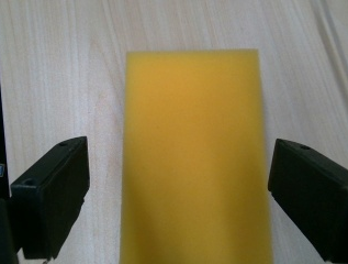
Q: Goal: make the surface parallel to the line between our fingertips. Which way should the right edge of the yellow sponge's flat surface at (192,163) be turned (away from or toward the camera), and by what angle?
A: turn it 5 degrees away from the camera
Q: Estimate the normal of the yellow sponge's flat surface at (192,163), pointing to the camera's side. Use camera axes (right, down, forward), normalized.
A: (-0.01, -0.16, -0.99)
